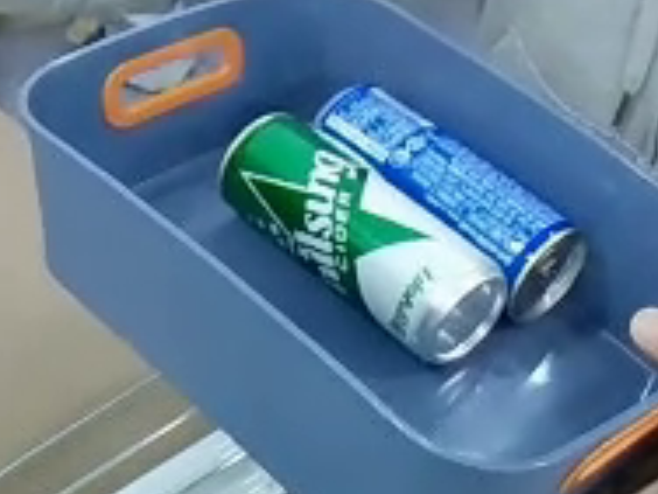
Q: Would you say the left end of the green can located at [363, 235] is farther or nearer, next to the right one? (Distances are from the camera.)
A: Farther.
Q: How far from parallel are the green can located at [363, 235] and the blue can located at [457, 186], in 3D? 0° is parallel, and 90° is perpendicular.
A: 3 degrees.
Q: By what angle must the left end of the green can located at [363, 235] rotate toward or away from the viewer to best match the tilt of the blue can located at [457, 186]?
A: Turn it 3 degrees toward the viewer.
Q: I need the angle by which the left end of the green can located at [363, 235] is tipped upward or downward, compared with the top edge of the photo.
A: 37 degrees up.
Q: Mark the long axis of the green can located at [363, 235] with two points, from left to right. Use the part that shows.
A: [233, 142] and [490, 332]
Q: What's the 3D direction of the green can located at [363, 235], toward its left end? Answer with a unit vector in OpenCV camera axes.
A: [-0.69, -0.53, 0.50]
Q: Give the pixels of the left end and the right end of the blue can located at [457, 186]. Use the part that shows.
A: [333, 96] and [577, 281]
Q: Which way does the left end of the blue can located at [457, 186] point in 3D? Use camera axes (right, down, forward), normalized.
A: [-0.69, -0.57, 0.45]
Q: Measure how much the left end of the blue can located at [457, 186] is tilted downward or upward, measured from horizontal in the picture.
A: 37 degrees up.
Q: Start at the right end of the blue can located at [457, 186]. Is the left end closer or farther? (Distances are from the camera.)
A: Farther.
